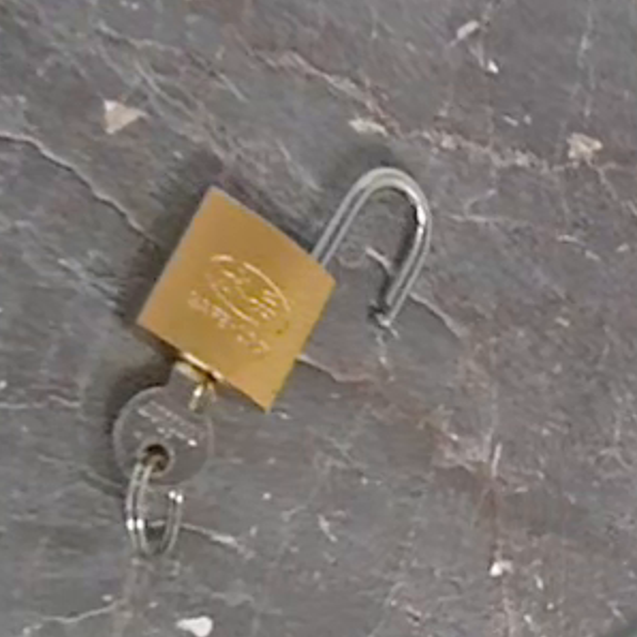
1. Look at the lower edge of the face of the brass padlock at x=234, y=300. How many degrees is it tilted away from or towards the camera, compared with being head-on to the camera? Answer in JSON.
{"direction": "towards", "degrees": 4}
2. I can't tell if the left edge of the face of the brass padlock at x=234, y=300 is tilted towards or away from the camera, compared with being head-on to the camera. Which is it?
Towards
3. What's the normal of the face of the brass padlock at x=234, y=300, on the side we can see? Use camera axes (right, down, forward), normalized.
x=0.37, y=-0.05, z=-0.93
